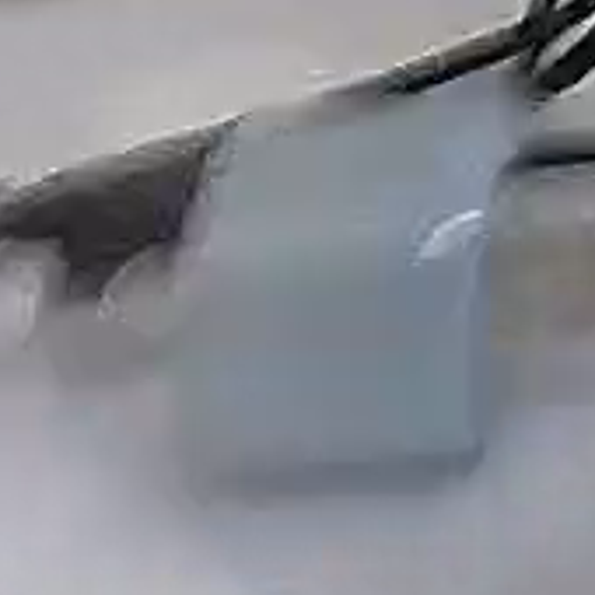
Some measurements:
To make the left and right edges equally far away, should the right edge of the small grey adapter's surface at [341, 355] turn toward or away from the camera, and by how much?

turn it away from the camera by 7 deg

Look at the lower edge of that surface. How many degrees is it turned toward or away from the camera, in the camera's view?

away by 29 deg

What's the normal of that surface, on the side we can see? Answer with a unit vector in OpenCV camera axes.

(-0.13, 0.47, -0.88)

